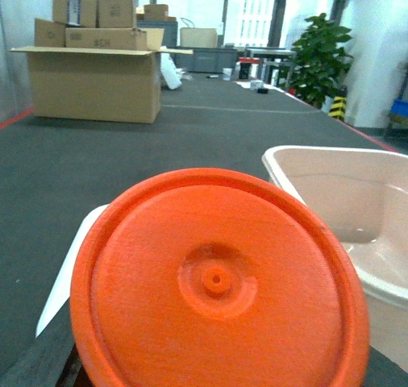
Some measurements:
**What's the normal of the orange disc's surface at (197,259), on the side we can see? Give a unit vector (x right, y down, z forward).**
(0.17, -0.17, -0.97)

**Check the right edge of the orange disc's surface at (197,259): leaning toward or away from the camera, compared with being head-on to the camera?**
Away from the camera

